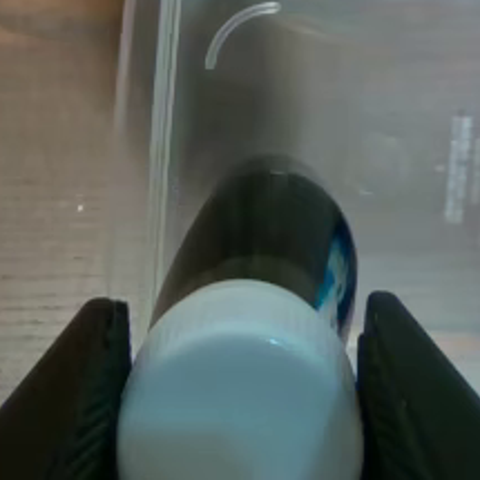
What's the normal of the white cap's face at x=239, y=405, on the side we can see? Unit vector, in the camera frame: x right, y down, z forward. (0.00, 0.08, -1.00)
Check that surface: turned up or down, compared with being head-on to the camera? Down
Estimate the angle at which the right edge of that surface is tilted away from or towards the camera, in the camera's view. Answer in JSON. {"direction": "none", "degrees": 0}
